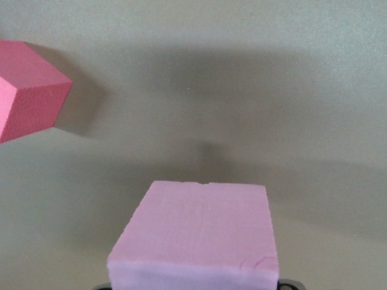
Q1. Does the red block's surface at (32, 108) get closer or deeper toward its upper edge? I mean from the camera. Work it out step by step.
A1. Normal (right, down, forward): x=0.78, y=0.62, z=-0.05
Result: closer

